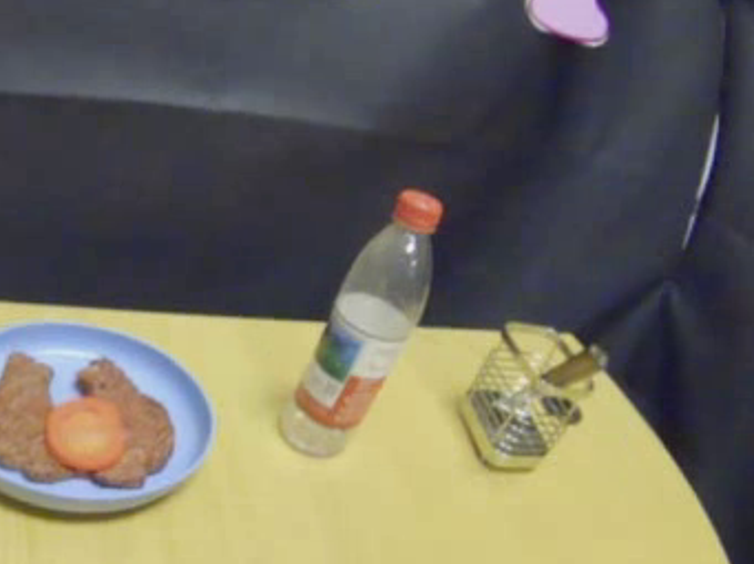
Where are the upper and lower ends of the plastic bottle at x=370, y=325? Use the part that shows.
x=421, y=192 and x=304, y=453

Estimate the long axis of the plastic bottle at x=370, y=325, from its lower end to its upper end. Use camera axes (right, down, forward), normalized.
[0.36, -0.89, -0.28]

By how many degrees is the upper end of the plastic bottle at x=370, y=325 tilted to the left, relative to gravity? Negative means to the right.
1

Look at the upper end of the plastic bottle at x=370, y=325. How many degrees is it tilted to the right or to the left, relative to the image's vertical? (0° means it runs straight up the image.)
To the right by 24 degrees

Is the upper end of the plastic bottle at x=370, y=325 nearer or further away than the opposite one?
Nearer

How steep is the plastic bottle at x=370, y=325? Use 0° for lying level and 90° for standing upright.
86 degrees

